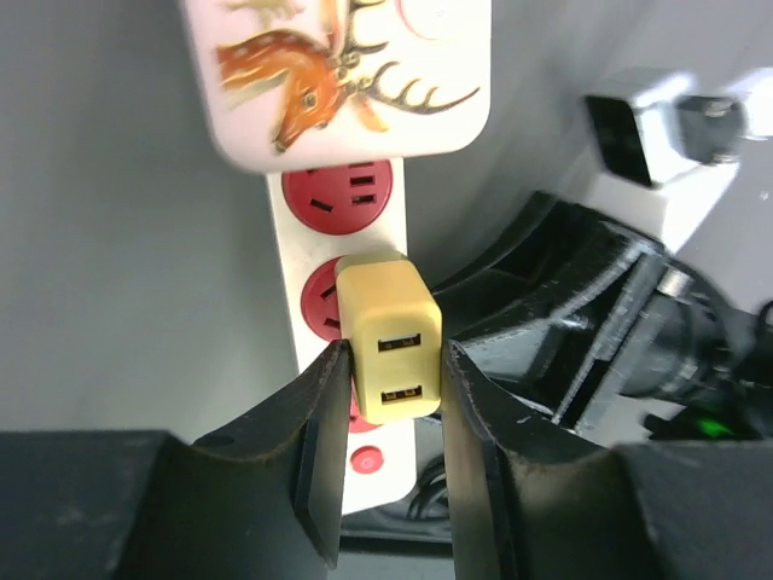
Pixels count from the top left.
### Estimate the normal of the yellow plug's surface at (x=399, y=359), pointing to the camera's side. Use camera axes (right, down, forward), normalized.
(0.22, 0.34, -0.91)

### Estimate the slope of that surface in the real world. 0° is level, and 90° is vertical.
10 degrees

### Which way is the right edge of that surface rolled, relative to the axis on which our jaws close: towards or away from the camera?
Away

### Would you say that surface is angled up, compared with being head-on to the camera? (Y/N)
N

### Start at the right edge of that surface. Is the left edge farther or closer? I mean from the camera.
Closer

